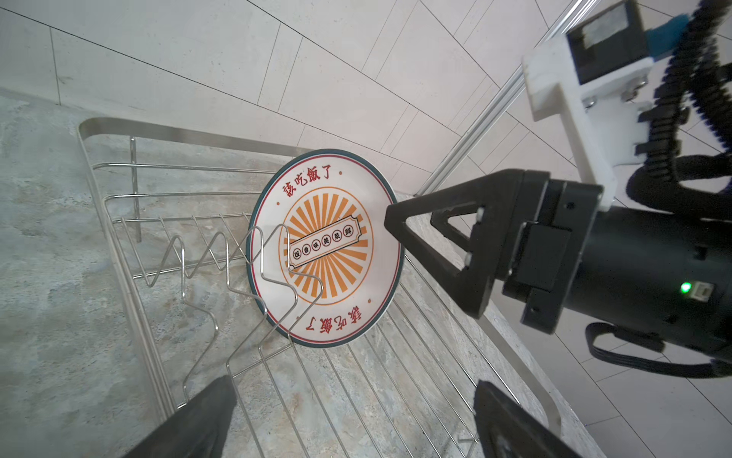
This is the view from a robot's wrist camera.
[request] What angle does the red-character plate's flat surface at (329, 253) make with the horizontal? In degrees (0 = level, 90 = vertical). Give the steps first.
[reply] Normal (right, down, forward): [-0.37, -0.16, -0.91]
Up: [0.54, -0.68, -0.50]
Result: 68°
